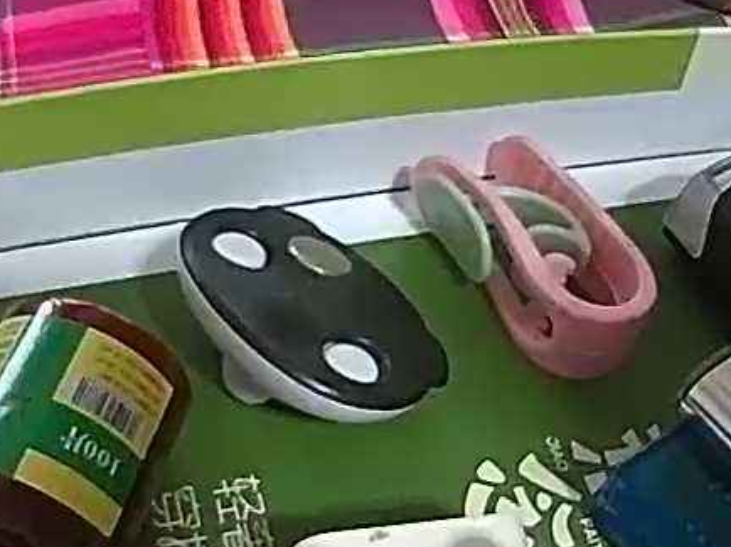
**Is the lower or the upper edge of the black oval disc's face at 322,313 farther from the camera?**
the upper edge

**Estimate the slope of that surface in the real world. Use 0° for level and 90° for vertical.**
25°

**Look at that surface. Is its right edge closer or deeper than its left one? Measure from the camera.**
deeper

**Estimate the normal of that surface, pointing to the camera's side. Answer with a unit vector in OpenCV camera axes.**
[0.45, -0.73, -0.52]

